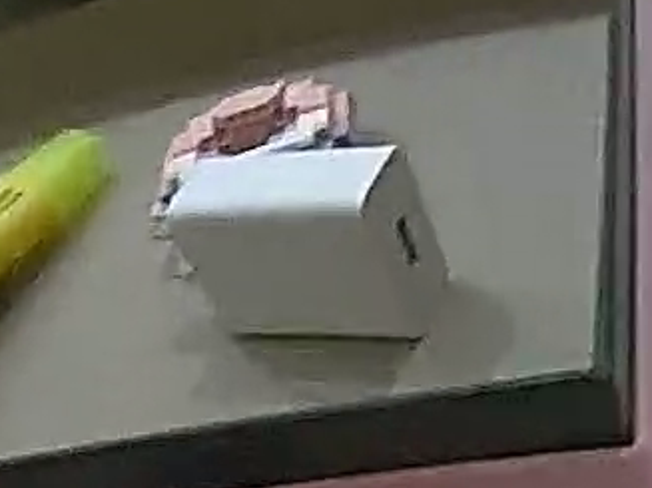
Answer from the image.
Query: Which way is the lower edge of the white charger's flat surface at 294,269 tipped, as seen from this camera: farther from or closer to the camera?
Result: Farther from the camera
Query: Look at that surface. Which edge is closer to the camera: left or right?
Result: The right edge
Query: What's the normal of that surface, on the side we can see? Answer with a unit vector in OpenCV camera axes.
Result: (-0.37, 0.64, -0.68)
